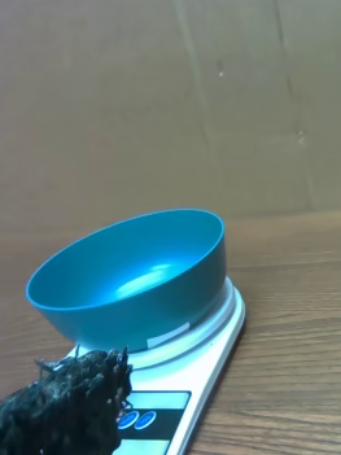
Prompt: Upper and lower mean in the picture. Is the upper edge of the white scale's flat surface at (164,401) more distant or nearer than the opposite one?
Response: more distant

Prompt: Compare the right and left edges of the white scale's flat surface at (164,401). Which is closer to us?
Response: right

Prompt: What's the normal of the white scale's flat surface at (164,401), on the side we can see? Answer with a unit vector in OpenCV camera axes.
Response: x=-0.32, y=-0.84, z=-0.44

